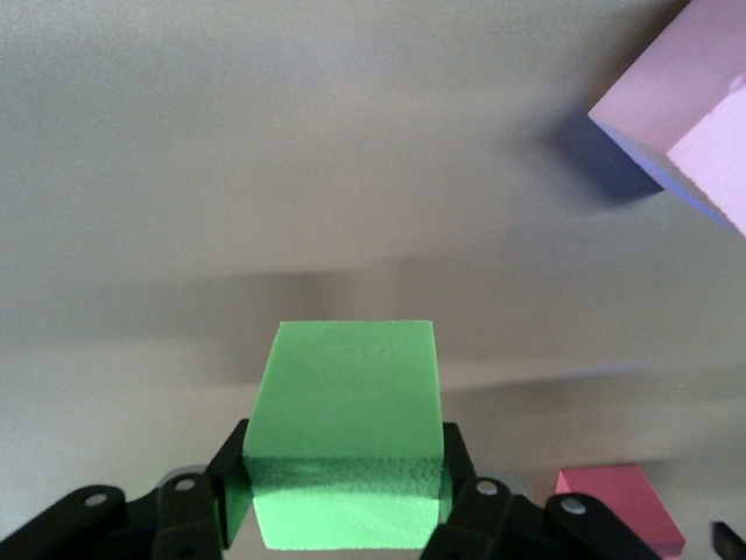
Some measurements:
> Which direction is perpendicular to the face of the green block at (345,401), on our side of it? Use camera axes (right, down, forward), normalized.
[-0.02, -0.80, -0.60]
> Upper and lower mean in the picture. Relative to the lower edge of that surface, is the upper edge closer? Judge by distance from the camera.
No
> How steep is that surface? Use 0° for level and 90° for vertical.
86°
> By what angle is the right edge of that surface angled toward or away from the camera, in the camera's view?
5° toward
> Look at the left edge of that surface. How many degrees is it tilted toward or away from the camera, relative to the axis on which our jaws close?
0°
